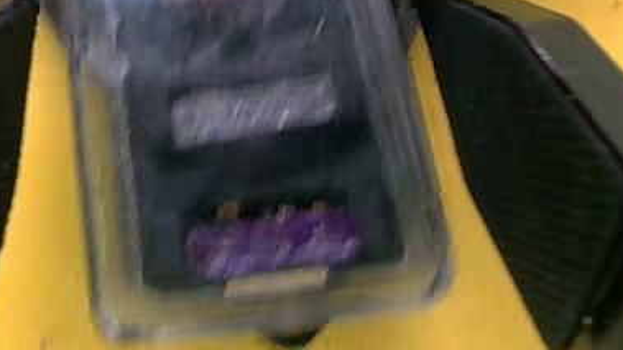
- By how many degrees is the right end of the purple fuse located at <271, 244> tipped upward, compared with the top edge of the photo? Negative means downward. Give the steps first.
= Ends: right <357, 232>; left <186, 256>
Result: 8
